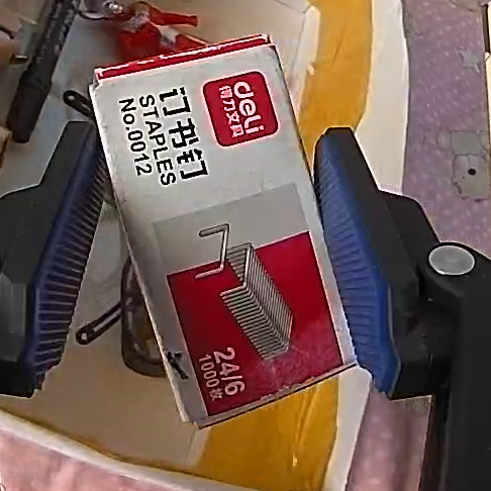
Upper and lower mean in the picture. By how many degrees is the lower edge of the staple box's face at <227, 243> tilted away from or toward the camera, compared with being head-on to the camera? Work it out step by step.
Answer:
Normal (right, down, forward): x=0.30, y=0.09, z=-0.95
Result: Away by 5 degrees
